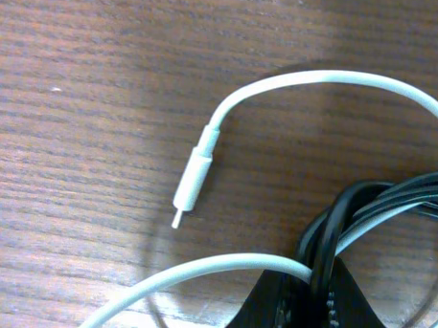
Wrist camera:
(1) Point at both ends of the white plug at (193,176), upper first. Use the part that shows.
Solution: (213,127) and (173,227)
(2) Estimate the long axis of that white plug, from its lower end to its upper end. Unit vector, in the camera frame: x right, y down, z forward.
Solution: [0.36, -0.92, -0.18]
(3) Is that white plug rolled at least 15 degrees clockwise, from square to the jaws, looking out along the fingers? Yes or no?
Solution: yes
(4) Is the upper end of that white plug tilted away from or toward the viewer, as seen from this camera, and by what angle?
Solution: toward the viewer by 14 degrees
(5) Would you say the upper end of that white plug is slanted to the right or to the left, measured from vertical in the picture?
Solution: to the right
